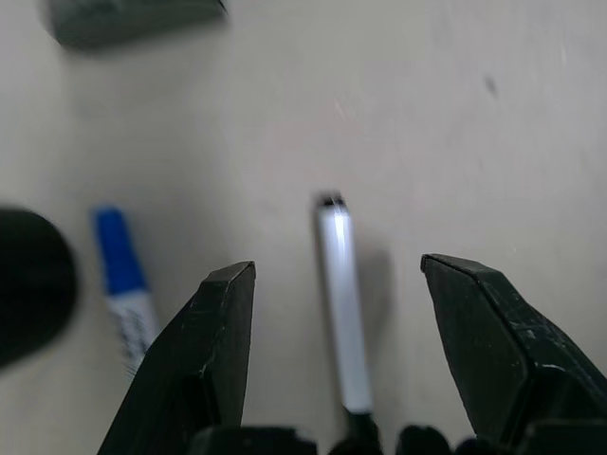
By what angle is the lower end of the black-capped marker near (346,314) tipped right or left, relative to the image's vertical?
right by 7 degrees
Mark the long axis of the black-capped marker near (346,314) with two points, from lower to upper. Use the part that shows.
(364,454) and (330,193)
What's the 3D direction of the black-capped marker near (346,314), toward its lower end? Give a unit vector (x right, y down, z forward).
x=0.13, y=0.99, z=0.02
